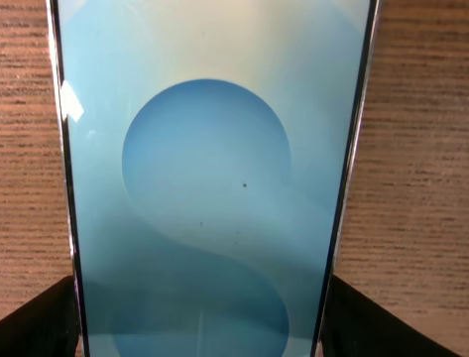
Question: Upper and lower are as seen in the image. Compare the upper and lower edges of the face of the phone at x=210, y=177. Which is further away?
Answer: The lower edge

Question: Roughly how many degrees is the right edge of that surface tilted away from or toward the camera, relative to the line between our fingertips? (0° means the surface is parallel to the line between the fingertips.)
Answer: 0 degrees

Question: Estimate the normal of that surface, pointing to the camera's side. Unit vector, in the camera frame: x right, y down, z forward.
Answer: [0.09, 0.28, -0.96]

